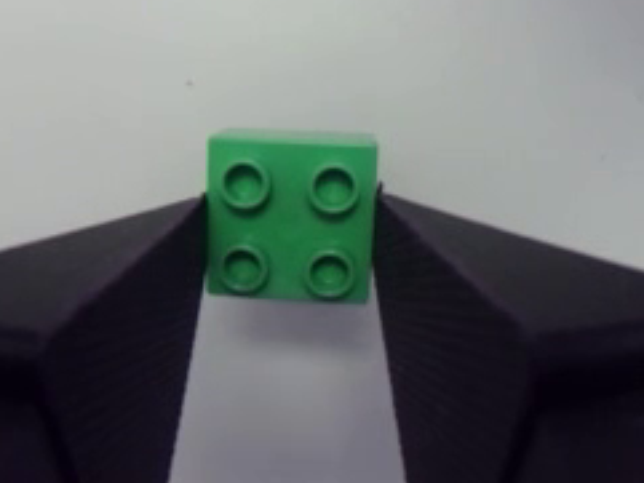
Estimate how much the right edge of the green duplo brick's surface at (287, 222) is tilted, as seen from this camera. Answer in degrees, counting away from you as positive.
-5
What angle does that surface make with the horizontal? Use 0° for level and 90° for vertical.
2 deg
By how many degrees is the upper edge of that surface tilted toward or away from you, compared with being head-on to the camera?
Toward by 15 deg
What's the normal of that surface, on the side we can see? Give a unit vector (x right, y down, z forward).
(-0.03, 0.29, -0.96)
